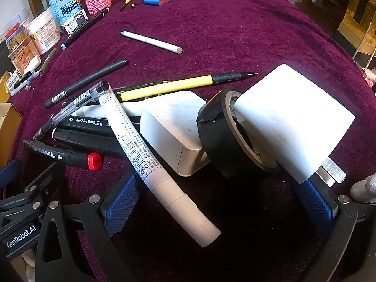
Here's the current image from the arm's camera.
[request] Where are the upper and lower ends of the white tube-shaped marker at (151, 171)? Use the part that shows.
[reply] (103, 92) and (213, 240)
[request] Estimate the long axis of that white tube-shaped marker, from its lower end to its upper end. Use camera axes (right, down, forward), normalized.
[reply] x=-0.63, y=-0.69, z=0.36
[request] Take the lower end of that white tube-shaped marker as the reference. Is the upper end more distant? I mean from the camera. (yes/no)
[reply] Yes
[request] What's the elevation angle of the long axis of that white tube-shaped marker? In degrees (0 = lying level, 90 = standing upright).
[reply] 4 degrees
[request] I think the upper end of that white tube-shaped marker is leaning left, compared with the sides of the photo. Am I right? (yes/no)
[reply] Yes
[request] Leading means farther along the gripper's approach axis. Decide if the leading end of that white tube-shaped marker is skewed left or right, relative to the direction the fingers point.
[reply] Left
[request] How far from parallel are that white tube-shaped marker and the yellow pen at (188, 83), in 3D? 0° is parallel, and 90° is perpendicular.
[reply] 62 degrees
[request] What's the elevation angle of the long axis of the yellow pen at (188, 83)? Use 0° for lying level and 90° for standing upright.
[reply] 4 degrees
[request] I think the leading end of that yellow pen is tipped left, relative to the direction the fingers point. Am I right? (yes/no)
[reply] No
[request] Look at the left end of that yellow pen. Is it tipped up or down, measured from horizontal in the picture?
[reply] Down
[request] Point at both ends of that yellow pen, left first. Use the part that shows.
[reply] (120, 97) and (257, 73)
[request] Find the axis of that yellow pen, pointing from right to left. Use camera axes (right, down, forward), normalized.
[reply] x=-0.98, y=0.21, z=-0.02
